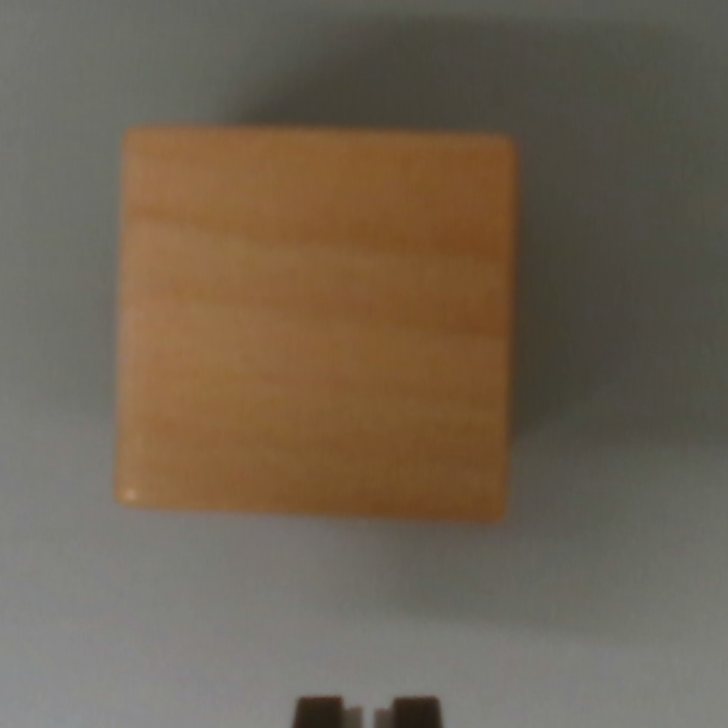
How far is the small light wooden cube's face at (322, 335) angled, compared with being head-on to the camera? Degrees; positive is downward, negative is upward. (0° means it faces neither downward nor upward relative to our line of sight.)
4

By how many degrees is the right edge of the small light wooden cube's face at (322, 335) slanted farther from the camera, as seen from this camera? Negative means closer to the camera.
-6

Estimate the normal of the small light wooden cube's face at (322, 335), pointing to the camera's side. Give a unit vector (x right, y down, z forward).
[-0.07, 0.08, -0.99]

